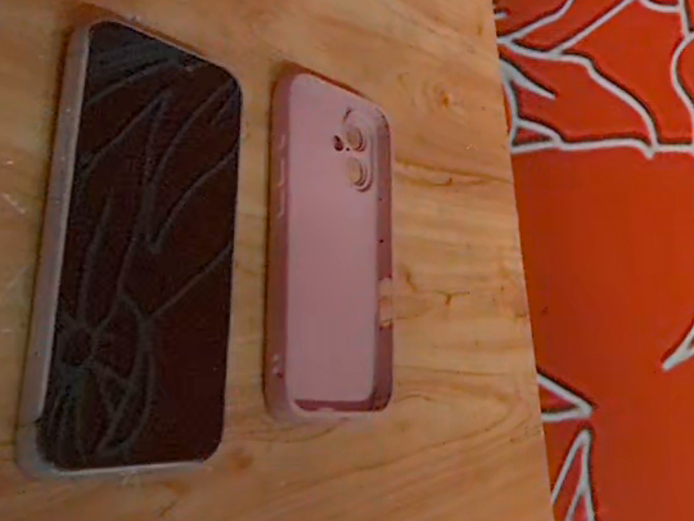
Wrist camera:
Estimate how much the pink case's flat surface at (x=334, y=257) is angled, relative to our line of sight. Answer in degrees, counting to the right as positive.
56
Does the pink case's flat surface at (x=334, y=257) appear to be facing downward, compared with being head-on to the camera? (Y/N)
N
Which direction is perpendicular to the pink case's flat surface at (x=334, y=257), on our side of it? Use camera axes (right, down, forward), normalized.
x=0.82, y=-0.19, z=-0.54
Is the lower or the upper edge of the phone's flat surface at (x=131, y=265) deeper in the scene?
Upper.
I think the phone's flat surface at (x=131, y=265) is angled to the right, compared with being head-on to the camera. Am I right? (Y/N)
Y
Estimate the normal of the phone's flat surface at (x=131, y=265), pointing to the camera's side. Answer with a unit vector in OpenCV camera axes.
x=0.81, y=-0.19, z=-0.56
